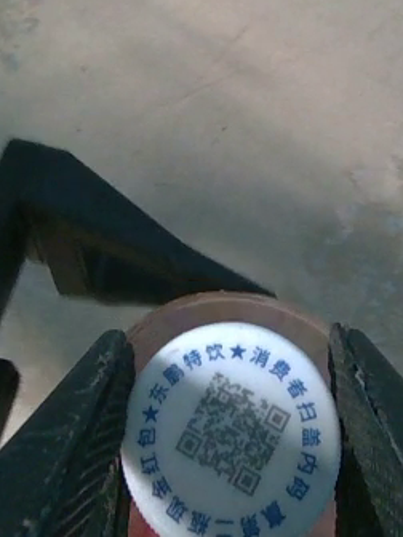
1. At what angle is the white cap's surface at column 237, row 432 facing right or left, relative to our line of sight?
left by 1 degree
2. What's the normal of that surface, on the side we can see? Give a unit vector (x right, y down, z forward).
(-0.08, -0.17, -0.98)
